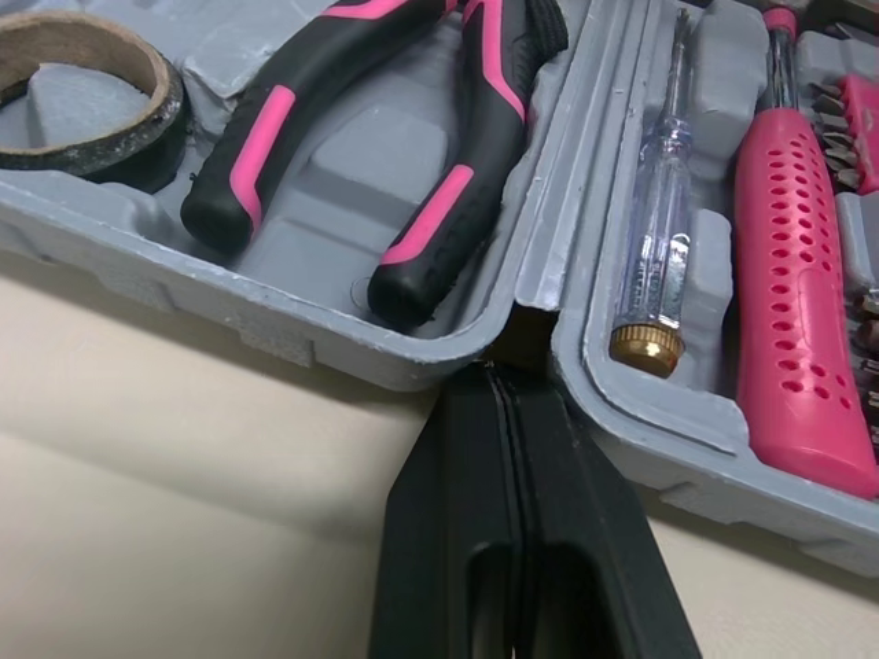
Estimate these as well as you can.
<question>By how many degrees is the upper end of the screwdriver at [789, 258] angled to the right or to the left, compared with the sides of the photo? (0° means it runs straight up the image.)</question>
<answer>4° to the left</answer>
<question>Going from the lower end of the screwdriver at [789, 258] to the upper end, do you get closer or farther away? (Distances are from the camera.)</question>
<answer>farther away</answer>
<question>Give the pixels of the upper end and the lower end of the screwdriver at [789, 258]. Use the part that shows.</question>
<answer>[770, 10] and [805, 493]</answer>
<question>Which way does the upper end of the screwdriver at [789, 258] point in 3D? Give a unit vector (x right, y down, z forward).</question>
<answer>[0.31, -0.77, 0.55]</answer>
